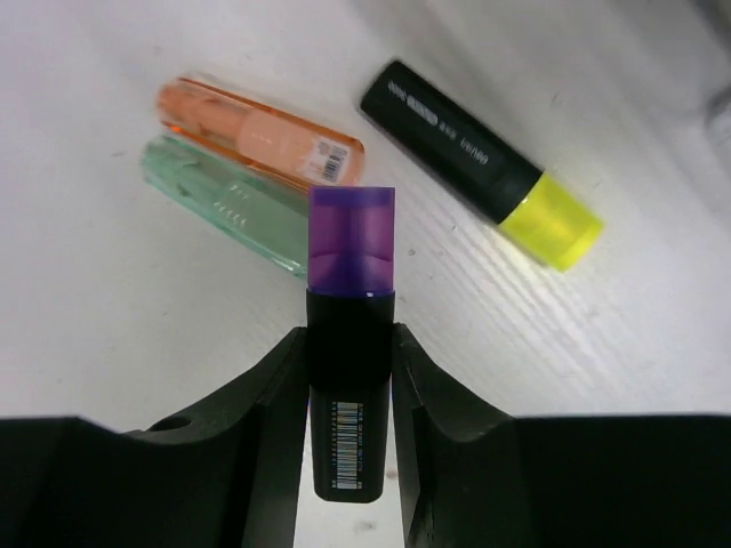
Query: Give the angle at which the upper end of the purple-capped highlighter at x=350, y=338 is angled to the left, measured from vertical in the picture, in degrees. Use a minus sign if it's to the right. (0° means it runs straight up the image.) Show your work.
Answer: Ends: upper x=353, y=187; lower x=347, y=501
Result: -1
